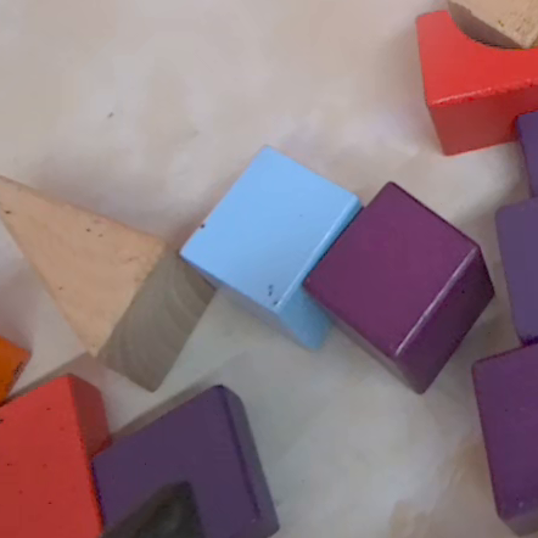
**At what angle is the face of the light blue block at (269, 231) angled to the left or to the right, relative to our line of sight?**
To the left by 21 degrees

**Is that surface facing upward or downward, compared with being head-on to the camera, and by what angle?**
Upward by 24 degrees

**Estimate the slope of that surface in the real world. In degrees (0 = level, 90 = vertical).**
2 degrees

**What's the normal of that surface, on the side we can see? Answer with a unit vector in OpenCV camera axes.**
(-0.34, -0.34, -0.88)

